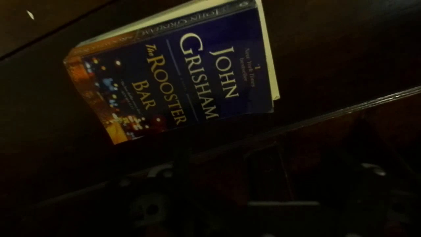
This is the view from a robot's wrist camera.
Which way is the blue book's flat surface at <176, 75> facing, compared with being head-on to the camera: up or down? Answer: down
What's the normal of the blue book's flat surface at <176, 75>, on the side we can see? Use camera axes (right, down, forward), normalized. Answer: (0.03, 0.60, -0.80)
